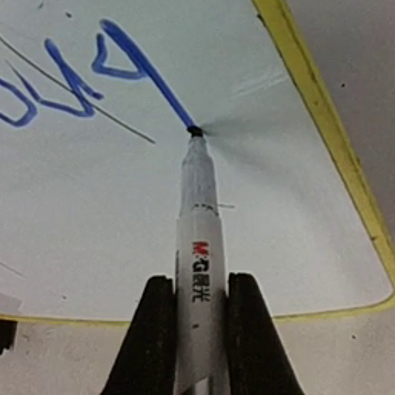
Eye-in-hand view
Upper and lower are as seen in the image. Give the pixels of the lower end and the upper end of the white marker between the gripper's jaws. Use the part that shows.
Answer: (203, 394) and (196, 128)
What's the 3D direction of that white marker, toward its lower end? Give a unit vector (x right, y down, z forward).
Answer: [0.01, 0.59, -0.81]
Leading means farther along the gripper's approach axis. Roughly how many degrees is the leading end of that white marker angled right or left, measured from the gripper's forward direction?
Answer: 1° left
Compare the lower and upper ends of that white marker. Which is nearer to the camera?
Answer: Lower
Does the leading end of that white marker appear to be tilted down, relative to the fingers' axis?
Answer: Yep
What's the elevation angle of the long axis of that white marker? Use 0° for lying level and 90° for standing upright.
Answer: 30°
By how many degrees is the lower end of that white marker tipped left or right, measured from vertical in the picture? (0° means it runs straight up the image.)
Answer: 1° right
